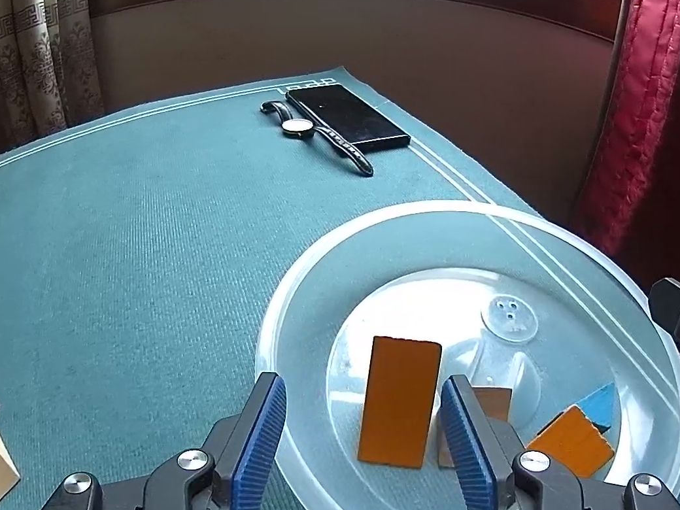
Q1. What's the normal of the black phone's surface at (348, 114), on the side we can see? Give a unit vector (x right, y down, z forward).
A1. (0.06, -0.74, -0.67)

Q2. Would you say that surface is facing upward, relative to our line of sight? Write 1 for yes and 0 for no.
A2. 1

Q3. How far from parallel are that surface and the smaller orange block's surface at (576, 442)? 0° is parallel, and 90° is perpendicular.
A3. 42 deg.

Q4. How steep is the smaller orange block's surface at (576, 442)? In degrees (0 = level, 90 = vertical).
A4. 41 deg.

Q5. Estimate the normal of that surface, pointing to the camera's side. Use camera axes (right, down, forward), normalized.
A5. (-0.53, -0.34, -0.78)

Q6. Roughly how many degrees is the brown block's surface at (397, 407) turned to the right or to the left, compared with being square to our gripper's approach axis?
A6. 7 deg left.

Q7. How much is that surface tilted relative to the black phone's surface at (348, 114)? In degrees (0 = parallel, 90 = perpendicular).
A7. 43 deg.

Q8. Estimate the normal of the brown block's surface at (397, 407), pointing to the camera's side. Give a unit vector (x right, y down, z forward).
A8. (-0.15, -0.10, -0.98)

